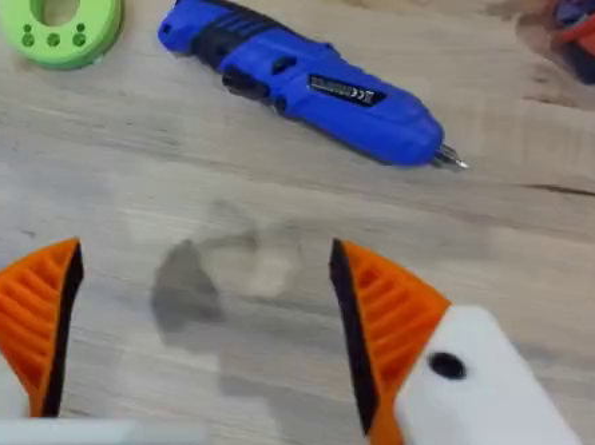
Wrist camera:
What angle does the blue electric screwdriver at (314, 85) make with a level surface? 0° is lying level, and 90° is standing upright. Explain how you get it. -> Ends: left (168, 7); right (465, 166)
Axis, right to left (right, down, forward): (-0.86, -0.51, -0.02)
Up: (0.10, -0.03, -0.99)
Result: 3 degrees
